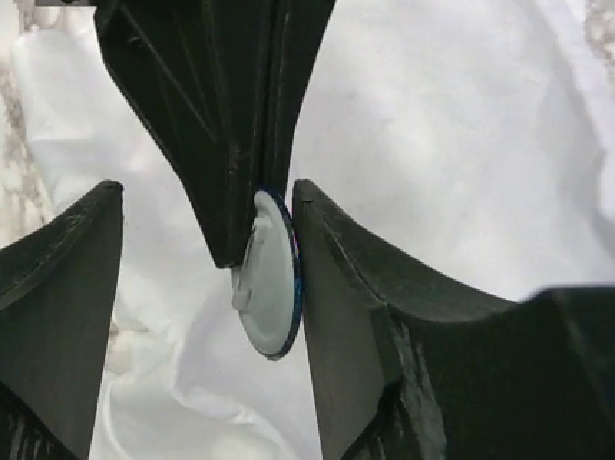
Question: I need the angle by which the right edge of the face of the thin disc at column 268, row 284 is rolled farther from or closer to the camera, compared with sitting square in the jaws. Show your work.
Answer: Normal (right, down, forward): [-0.82, 0.09, -0.56]
Line between the fingertips: [0.99, -0.02, 0.13]
Result: Closer by 63°.

